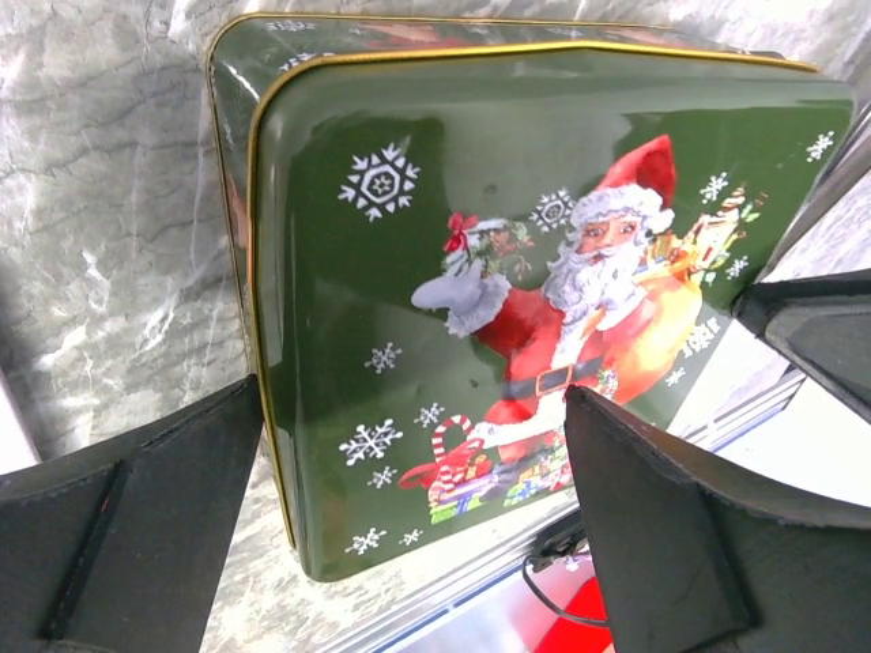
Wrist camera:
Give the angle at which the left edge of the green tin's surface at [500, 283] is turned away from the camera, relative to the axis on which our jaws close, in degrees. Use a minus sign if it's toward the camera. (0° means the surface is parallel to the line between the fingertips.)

-26

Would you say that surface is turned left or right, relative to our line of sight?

right

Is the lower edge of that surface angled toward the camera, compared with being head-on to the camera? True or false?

false

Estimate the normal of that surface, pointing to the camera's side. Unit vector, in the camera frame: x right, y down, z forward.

(0.43, 0.59, -0.68)

